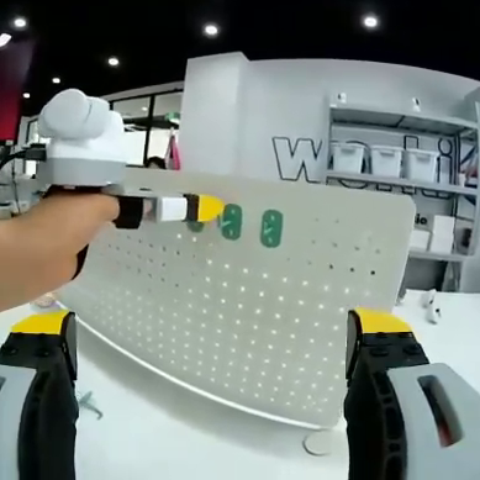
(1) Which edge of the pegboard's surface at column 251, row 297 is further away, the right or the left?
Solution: left
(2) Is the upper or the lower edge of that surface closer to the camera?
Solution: upper
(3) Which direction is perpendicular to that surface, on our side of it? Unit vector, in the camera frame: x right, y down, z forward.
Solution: (-0.37, 0.18, -0.91)
